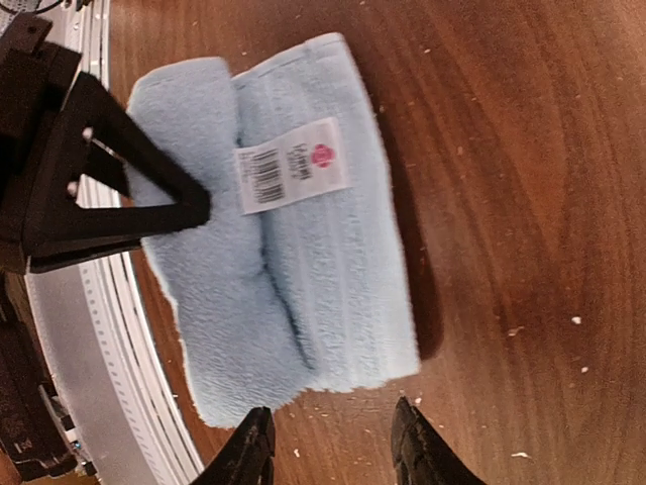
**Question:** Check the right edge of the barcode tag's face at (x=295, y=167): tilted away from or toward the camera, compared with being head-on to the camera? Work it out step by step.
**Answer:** Normal (right, down, forward): (-0.38, 0.03, -0.92)
Result: toward

